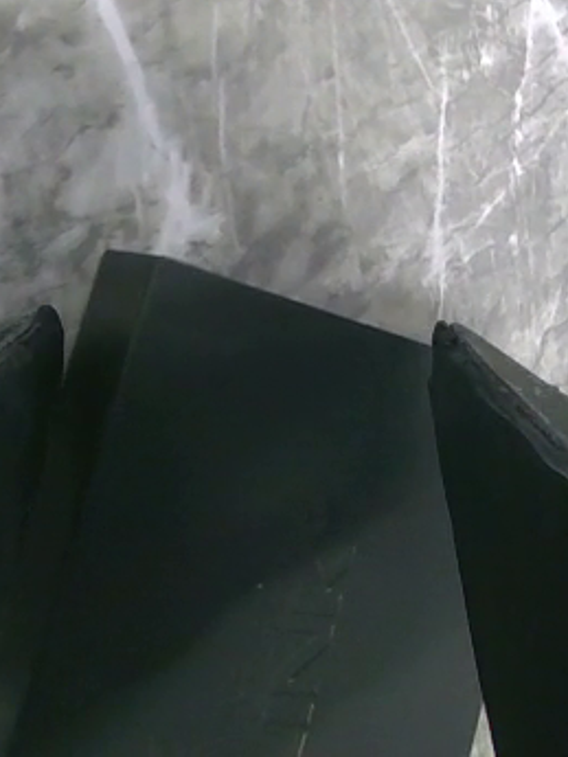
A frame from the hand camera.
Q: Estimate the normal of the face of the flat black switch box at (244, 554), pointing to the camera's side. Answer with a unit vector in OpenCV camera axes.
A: [0.54, 0.18, -0.82]
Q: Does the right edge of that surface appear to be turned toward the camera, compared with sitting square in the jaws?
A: no
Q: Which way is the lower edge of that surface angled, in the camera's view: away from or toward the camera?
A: away
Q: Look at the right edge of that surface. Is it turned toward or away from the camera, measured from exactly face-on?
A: away
